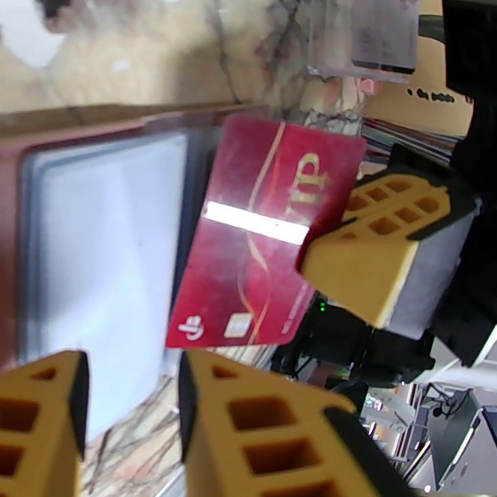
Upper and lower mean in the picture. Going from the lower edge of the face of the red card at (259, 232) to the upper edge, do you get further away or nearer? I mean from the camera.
Nearer
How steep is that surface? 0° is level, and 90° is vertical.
46°
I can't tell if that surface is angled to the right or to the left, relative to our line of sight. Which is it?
To the right
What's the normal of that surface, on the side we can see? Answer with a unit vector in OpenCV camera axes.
(0.35, 0.50, -0.80)
